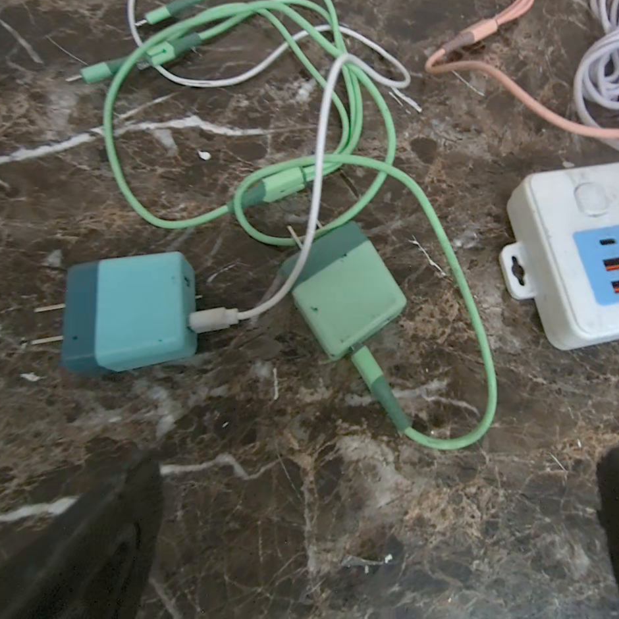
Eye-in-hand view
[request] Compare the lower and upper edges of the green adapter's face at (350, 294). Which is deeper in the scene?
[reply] Upper
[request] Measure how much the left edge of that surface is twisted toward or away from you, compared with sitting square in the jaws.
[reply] Toward by 7°
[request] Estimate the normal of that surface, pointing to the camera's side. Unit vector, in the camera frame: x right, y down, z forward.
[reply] x=-0.01, y=-0.20, z=-0.98
